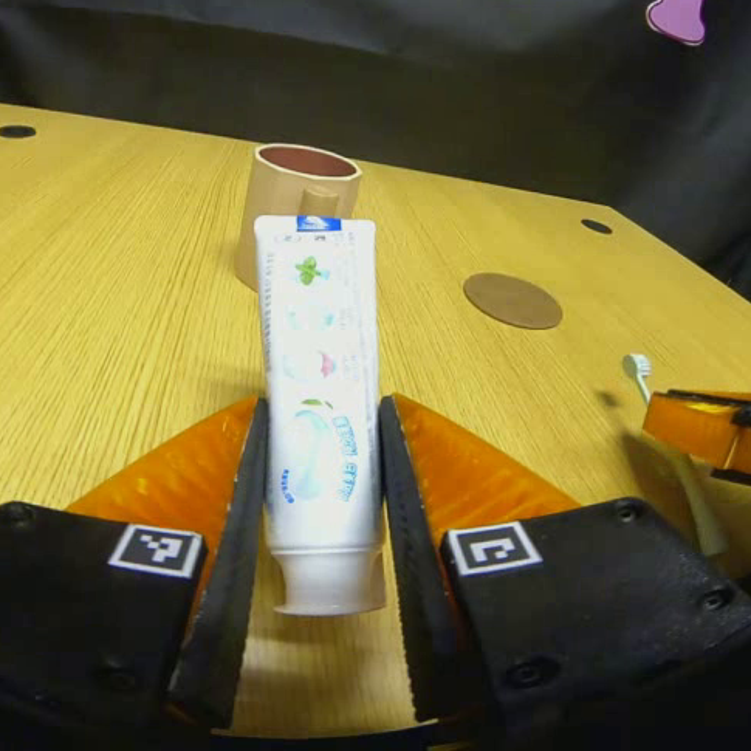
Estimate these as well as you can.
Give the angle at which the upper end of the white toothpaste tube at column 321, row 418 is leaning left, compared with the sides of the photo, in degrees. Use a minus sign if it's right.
3
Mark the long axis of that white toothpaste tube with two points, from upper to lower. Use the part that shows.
column 312, row 216 and column 332, row 614
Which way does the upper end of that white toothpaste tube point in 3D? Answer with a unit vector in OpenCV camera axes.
(-0.08, -0.99, 0.12)
